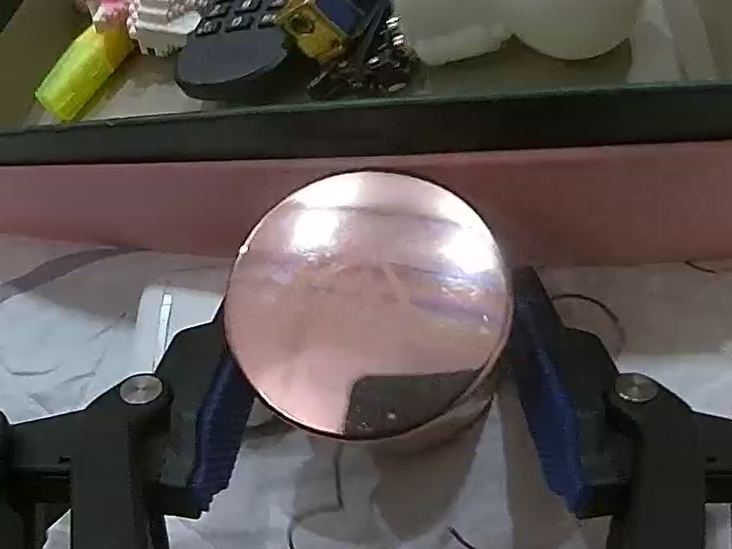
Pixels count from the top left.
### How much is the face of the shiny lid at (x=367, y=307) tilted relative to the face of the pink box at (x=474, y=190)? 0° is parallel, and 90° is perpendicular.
84 degrees

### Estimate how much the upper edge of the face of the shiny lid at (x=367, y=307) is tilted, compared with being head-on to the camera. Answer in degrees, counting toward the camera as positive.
-15

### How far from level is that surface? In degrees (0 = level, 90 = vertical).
8 degrees

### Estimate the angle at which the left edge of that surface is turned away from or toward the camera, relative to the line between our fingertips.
away by 9 degrees

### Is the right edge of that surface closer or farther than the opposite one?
closer

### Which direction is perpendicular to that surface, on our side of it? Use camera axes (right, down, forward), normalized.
x=-0.19, y=-0.31, z=-0.93

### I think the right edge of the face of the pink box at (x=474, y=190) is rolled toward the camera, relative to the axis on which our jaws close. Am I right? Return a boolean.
true

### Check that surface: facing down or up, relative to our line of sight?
down

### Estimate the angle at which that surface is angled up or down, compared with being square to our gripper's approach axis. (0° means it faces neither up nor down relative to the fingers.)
down by 39 degrees

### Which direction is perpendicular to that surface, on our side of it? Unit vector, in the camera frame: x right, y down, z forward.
x=-0.16, y=0.91, z=-0.37

